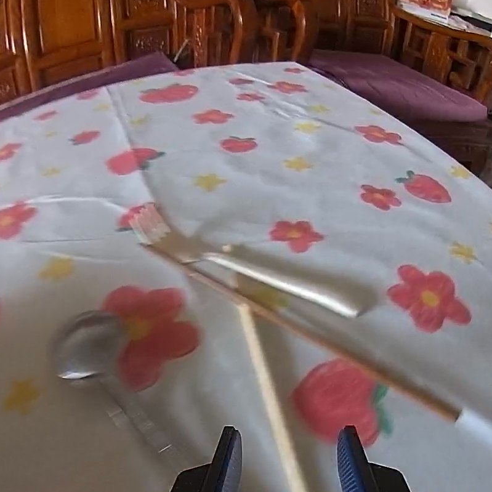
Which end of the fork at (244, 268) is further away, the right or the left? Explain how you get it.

Ends: right (361, 311); left (127, 228)
Axis, left to right (right, down, forward): x=0.89, y=0.31, z=-0.34
Result: left

